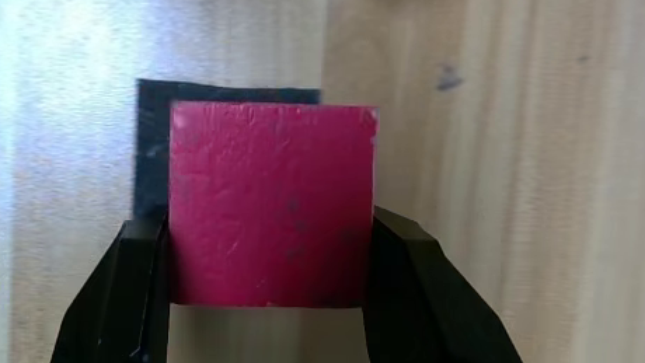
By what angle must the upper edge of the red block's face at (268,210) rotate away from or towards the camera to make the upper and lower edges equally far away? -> Turn it away from the camera by 8 degrees.
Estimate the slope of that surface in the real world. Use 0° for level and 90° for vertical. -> 3 degrees.
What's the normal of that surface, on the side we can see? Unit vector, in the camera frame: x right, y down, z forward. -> [0.19, 0.09, -0.98]
